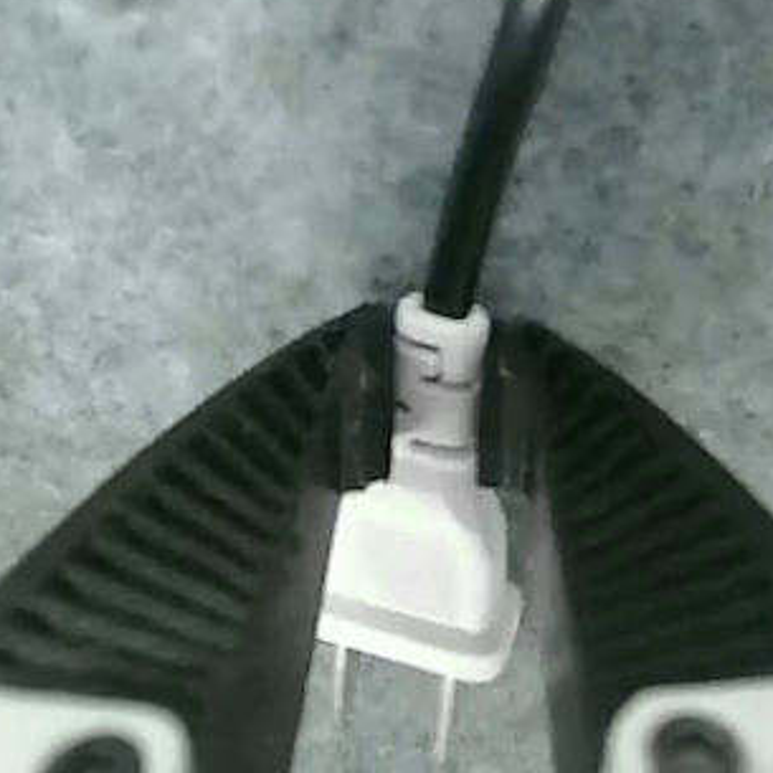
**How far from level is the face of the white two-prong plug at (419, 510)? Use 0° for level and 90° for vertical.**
8 degrees

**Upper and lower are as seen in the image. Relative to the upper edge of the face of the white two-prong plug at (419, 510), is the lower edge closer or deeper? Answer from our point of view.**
deeper

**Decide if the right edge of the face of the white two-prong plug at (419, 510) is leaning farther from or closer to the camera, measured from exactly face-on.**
closer

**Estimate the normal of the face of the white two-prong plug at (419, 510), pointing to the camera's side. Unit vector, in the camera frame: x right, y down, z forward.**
[-0.21, 0.50, -0.84]

